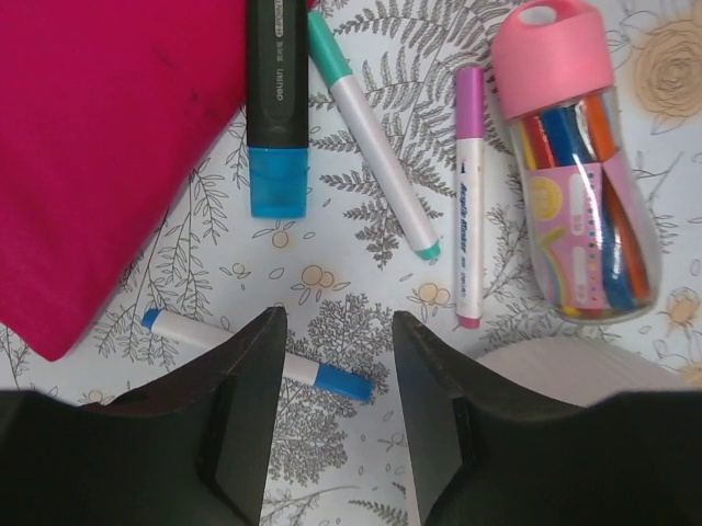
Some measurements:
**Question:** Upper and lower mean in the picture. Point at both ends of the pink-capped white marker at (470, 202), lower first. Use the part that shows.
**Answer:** (470, 328) and (468, 67)

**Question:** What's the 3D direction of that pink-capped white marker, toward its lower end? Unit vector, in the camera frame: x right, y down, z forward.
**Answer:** x=0.07, y=0.97, z=0.23

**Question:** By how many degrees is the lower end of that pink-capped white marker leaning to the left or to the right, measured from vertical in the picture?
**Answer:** 0°

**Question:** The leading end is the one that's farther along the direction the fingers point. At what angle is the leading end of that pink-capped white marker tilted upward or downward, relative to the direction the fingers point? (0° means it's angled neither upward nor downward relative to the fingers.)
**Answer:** Up by 54°

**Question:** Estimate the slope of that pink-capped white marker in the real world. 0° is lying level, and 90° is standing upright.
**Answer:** 1°

